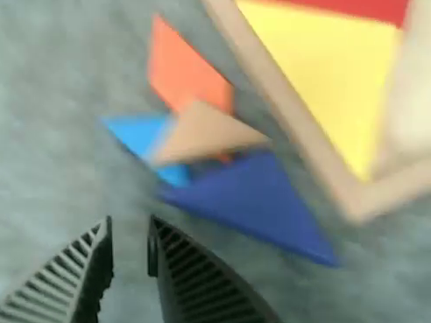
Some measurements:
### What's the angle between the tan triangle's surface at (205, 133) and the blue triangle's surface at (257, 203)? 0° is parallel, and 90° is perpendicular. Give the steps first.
Normal (right, down, forward): [0.02, -0.26, -0.97]
Other normal: [0.03, -0.32, -0.95]
Result: 4 deg

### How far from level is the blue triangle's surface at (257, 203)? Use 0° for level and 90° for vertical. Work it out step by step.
Normal (right, down, forward): [0.03, -0.32, -0.95]
Up: [0.01, -0.27, -0.96]
Result: 3 deg

